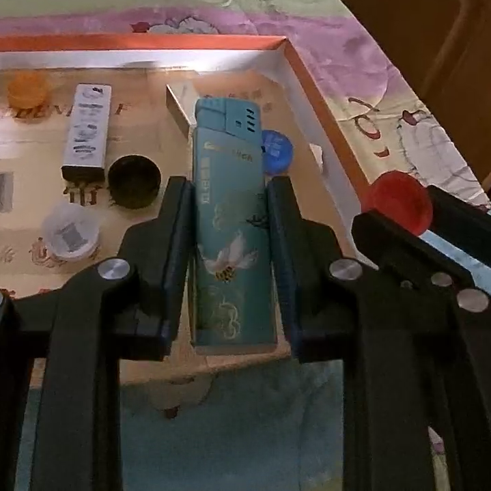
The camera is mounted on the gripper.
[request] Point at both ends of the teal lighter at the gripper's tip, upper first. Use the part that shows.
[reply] column 226, row 96 and column 235, row 352
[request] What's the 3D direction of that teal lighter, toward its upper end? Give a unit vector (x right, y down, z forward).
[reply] [-0.05, -0.94, 0.34]
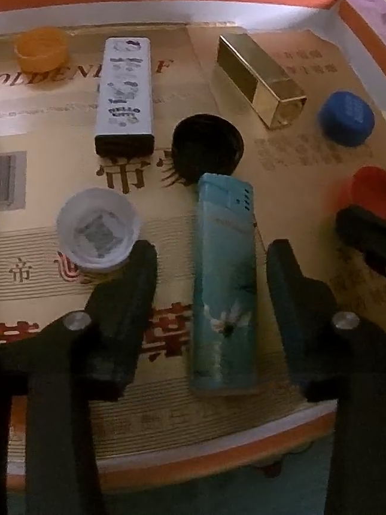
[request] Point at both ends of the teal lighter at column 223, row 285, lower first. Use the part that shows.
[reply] column 221, row 395 and column 224, row 173
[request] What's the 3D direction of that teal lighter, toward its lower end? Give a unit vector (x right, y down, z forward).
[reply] [-0.05, 0.95, -0.32]
